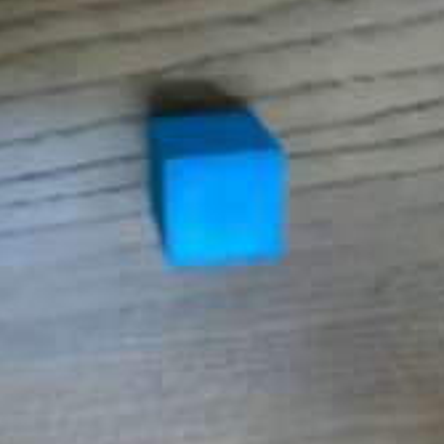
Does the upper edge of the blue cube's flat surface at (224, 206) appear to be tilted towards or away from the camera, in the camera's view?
Towards
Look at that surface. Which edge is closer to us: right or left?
Left
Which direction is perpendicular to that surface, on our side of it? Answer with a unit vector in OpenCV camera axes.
(0.20, 0.37, -0.91)
